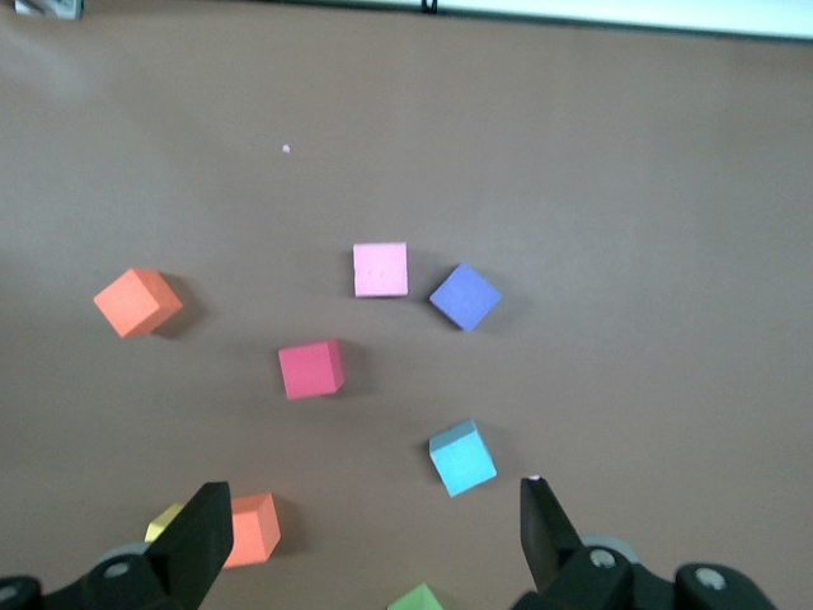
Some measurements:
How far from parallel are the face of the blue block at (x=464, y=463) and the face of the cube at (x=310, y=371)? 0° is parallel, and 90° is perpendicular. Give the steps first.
Normal (right, down, forward): [-0.08, 0.02, -1.00]
Other normal: [-0.06, 0.02, -1.00]
Result: 1°
